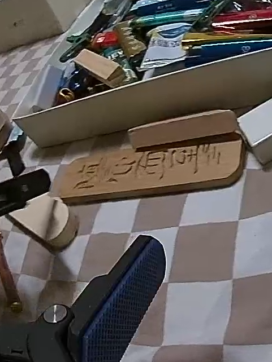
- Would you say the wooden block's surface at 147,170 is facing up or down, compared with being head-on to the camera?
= up
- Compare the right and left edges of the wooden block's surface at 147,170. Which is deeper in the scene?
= the left edge
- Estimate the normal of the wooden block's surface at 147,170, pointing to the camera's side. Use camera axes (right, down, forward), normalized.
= [-0.54, -0.56, -0.63]
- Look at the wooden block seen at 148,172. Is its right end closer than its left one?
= yes
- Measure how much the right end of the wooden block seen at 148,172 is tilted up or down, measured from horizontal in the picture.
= 7 deg up
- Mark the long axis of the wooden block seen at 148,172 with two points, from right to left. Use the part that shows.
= 246,160 and 53,183
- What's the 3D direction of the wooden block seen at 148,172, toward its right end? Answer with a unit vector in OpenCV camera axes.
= [0.79, -0.09, -0.60]
